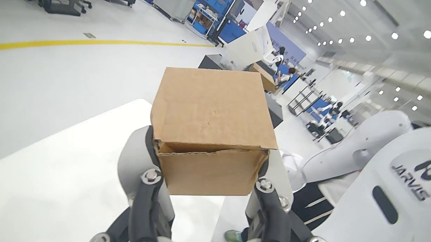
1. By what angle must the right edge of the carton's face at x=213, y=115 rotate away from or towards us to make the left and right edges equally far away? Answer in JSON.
{"turn": "towards", "degrees": 6}
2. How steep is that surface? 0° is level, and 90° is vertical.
33°
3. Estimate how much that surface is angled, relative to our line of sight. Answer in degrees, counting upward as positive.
42
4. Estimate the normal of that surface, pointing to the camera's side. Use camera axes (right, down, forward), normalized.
(0.08, -0.64, -0.77)
